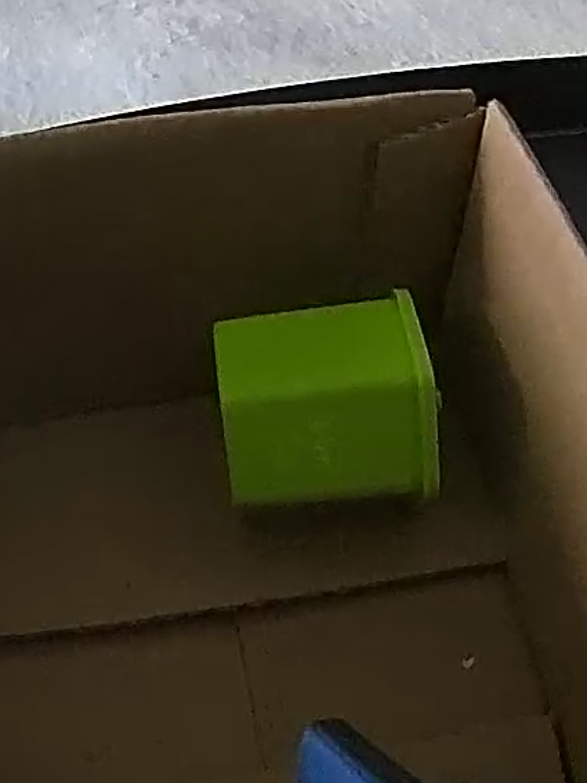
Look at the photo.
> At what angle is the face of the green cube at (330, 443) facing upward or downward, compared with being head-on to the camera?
21° downward.
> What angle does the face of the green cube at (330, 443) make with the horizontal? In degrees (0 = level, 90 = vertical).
59°.
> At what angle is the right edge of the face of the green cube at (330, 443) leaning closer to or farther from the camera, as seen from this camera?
7° farther from the camera.
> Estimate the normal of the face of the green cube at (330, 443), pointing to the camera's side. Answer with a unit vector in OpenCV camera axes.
[0.08, 0.31, -0.95]
